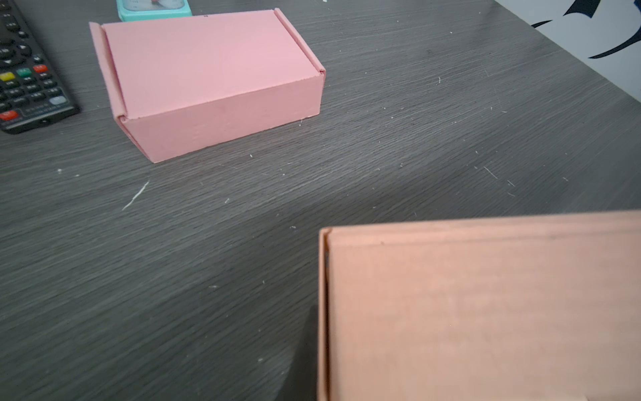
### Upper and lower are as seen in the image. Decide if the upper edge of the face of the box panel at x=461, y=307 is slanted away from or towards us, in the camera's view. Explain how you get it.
Normal (right, down, forward): x=-0.01, y=-0.55, z=-0.84
Result: Away from us.

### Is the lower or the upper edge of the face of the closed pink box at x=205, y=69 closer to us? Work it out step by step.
Normal (right, down, forward): x=0.15, y=-0.45, z=-0.88
Result: The lower edge.

